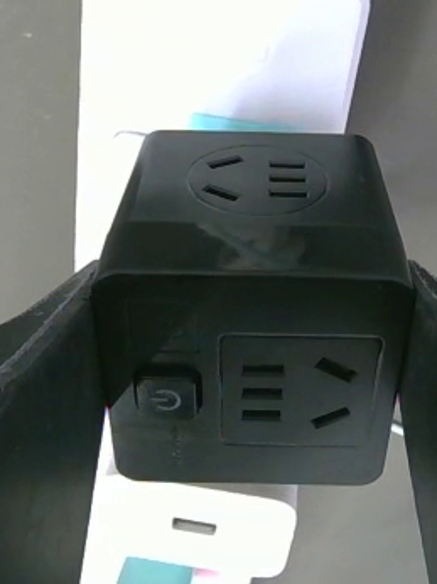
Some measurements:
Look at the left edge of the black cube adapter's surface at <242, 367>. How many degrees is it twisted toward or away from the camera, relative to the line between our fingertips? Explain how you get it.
Normal (right, down, forward): (-0.05, 0.56, -0.83)
Line between the fingertips: (1.00, 0.01, -0.07)
Result: toward by 1°
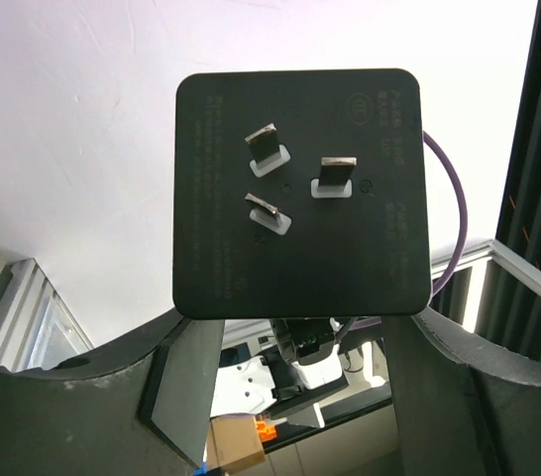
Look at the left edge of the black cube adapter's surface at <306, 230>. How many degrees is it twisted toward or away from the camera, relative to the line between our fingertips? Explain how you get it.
Normal (right, down, forward): (-0.06, -0.08, -0.99)
Line between the fingertips: (1.00, 0.00, -0.10)
Result: toward by 2°
